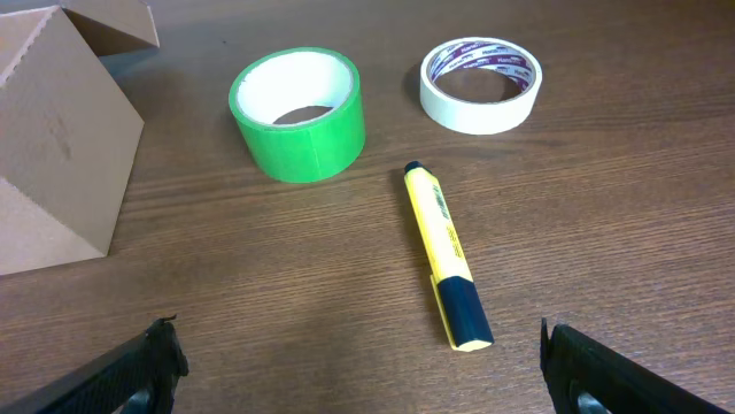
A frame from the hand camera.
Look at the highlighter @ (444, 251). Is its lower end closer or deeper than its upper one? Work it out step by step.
Ends: lower (474, 350); upper (415, 160)
Axis, upper to lower (right, down, forward): (0.15, 0.78, -0.60)
Result: closer

